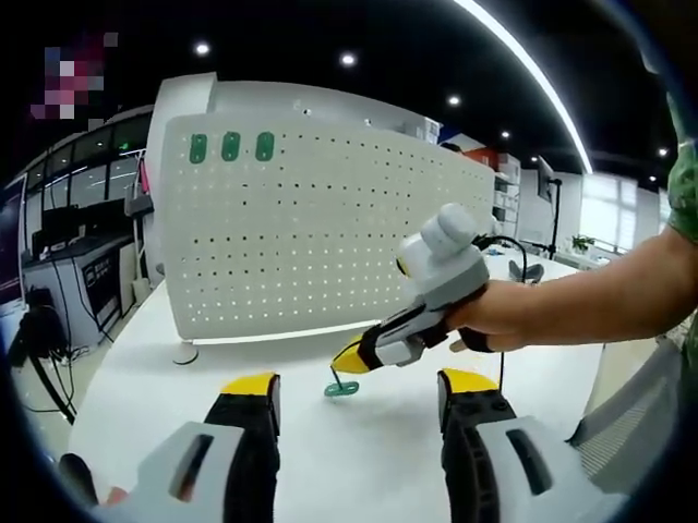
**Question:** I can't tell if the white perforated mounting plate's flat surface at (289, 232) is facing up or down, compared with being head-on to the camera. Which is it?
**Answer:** Down.

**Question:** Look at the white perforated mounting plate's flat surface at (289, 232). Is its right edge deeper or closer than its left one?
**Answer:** Deeper.

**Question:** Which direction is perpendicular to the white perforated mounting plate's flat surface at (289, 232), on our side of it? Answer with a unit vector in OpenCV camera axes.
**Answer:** x=0.39, y=0.26, z=-0.89

